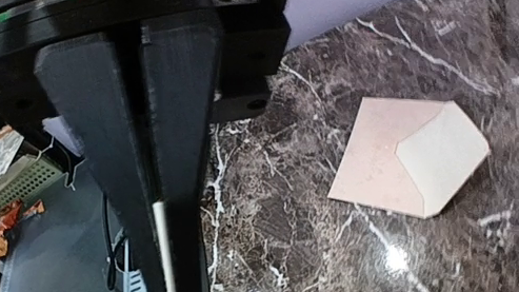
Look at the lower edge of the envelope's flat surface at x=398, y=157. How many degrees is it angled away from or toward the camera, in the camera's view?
39° toward the camera
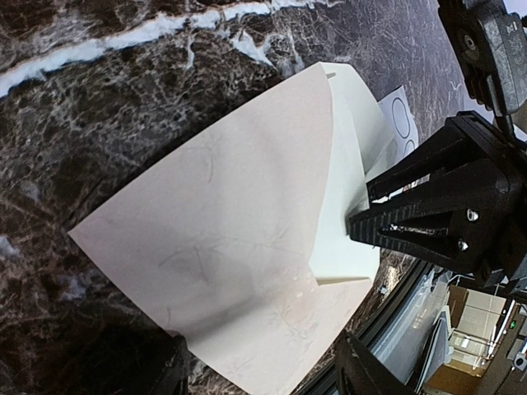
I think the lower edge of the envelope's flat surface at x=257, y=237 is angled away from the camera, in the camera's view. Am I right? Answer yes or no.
Yes
